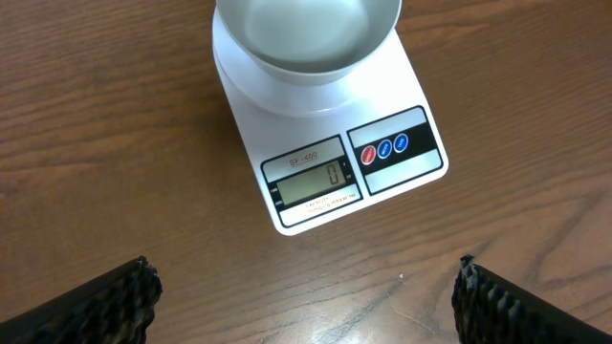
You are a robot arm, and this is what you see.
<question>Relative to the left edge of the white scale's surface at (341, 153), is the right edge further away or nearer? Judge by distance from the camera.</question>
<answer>Further away.</answer>
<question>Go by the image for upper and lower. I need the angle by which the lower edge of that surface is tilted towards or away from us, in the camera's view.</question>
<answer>Towards by 6 deg.</answer>
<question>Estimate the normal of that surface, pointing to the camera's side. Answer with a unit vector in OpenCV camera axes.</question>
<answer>(0.07, -0.05, -1.00)</answer>
